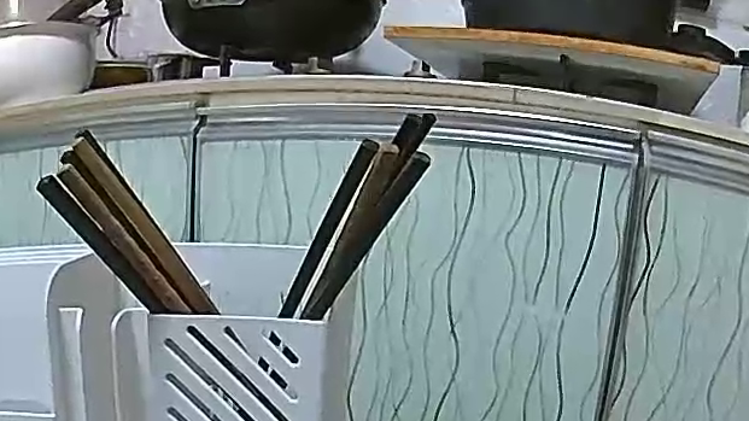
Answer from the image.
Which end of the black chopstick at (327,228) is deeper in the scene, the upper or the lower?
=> lower
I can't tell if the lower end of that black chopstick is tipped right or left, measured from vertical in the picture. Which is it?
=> left
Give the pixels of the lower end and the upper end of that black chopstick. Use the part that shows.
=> (284,318) and (373,140)
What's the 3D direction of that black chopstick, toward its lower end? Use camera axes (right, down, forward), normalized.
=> x=-0.40, y=0.76, z=0.51
